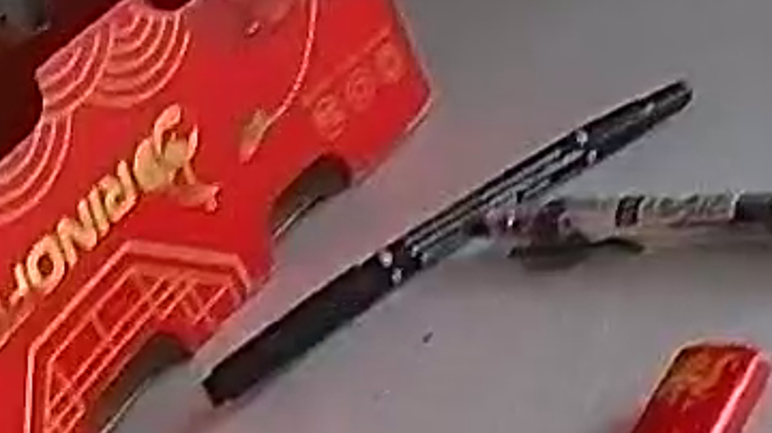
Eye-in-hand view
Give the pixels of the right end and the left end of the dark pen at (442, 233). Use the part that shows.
(690, 87) and (206, 397)
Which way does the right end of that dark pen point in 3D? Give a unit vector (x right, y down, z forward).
(0.84, -0.52, 0.17)
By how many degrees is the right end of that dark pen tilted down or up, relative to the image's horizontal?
33° up.
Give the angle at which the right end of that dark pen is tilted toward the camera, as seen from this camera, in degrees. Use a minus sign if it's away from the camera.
-12
